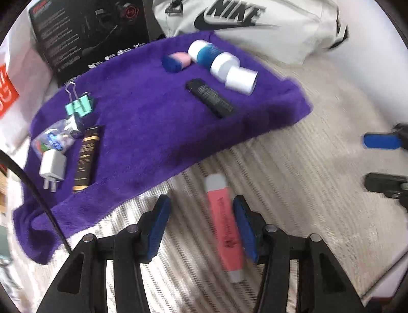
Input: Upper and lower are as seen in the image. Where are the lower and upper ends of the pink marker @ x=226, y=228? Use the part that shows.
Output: x=237, y=282 and x=214, y=173
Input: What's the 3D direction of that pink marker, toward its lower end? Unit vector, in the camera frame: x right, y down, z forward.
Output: x=0.19, y=0.88, z=-0.44
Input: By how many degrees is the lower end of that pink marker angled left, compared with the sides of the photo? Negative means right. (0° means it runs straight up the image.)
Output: -12
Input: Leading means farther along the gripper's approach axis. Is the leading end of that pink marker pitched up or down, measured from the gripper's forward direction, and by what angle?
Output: up by 49 deg
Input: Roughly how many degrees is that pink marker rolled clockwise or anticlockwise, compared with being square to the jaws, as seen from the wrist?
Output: anticlockwise by 14 deg
